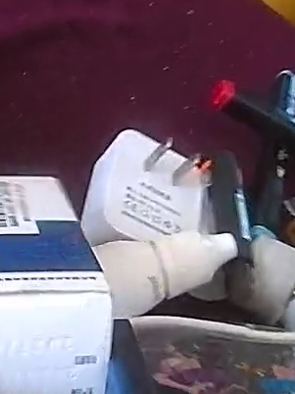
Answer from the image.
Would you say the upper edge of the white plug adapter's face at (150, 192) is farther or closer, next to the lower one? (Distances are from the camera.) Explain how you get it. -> Normal (right, down, forward): (0.49, -0.50, -0.71)
Result: farther
